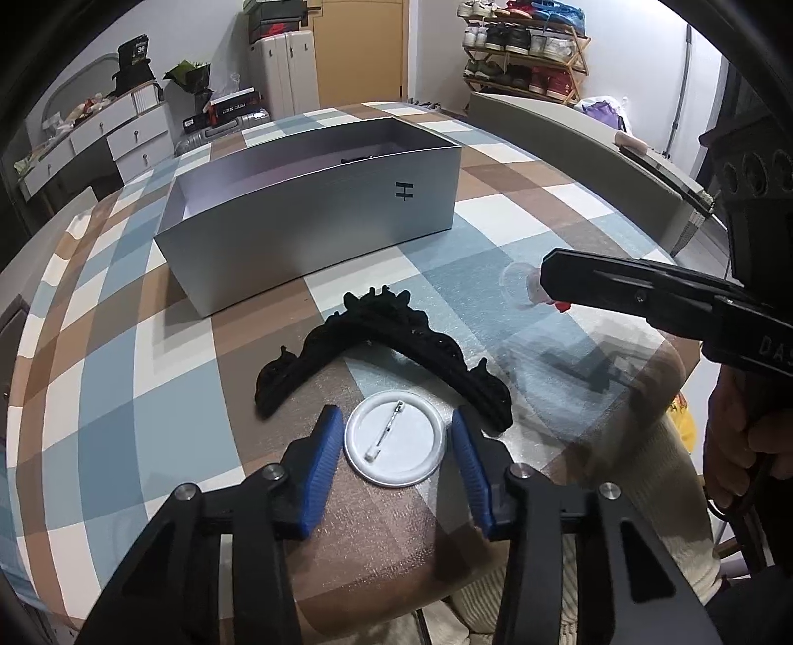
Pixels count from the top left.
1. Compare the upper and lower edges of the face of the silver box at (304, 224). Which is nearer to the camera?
The upper edge.
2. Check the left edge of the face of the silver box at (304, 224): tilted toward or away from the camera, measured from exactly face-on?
Toward the camera.
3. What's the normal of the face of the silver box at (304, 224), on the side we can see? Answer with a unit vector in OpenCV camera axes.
[0.46, 0.69, -0.56]
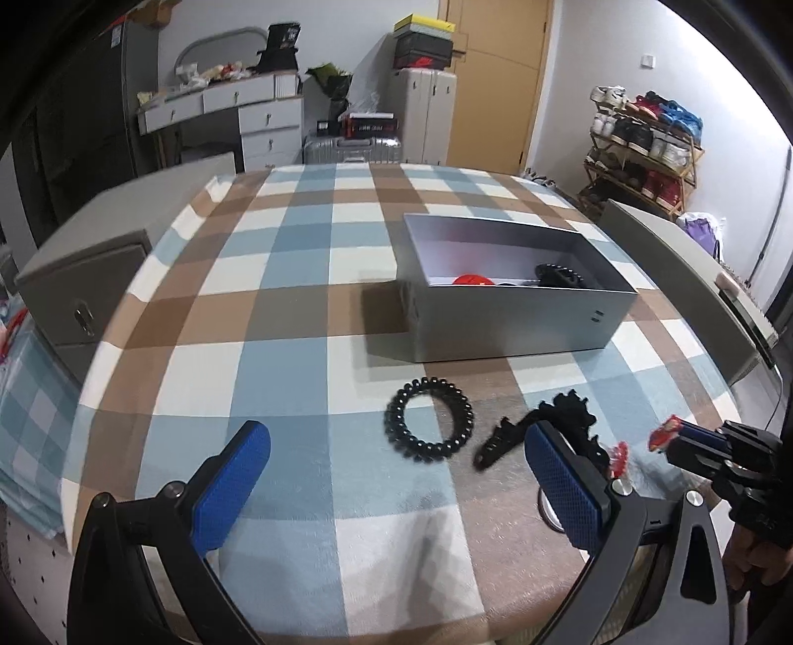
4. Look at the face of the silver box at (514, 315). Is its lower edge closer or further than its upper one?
Further.
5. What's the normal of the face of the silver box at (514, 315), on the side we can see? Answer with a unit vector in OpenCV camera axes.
[0.13, 0.69, -0.72]
